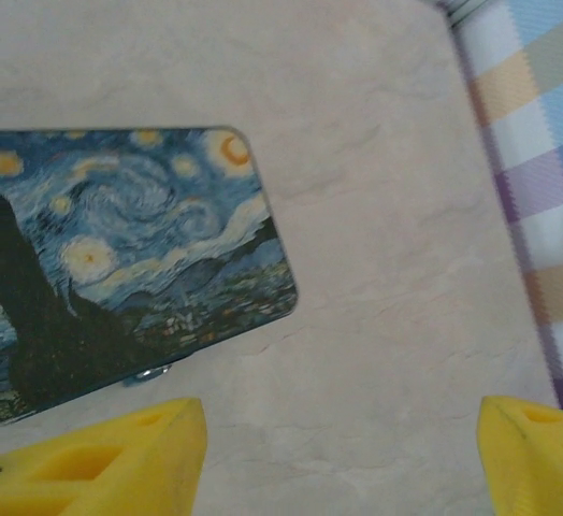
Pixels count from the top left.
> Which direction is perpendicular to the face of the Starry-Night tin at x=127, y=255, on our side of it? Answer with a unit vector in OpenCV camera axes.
x=0.52, y=-0.25, z=-0.82
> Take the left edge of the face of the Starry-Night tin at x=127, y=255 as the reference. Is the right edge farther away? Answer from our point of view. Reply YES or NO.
YES
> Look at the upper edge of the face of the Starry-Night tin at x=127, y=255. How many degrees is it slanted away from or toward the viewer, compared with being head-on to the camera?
15° away
